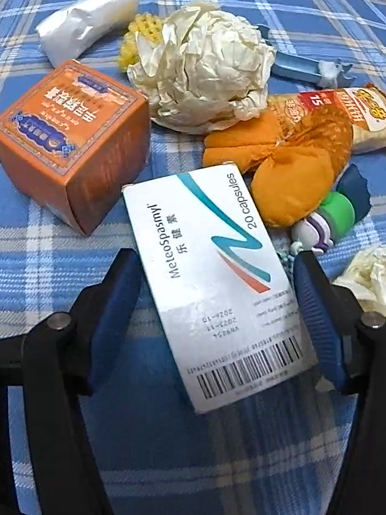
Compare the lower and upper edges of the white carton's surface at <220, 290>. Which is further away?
upper
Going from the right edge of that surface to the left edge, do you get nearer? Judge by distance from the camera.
yes
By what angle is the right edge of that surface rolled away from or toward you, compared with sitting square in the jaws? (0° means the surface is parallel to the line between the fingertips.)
9 deg away
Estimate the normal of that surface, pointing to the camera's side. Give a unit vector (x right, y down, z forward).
x=0.09, y=-0.31, z=-0.95
